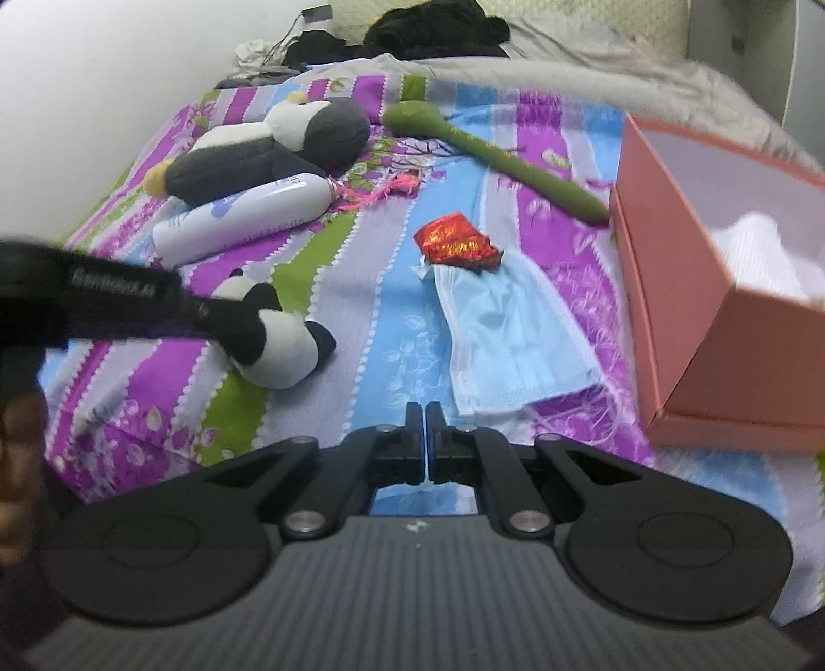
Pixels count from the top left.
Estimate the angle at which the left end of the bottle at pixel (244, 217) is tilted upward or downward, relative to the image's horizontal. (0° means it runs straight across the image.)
20° downward.
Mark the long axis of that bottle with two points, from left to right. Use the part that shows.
(156, 253) and (335, 188)
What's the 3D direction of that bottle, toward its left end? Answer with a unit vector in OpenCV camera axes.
(-0.89, 0.36, -0.27)
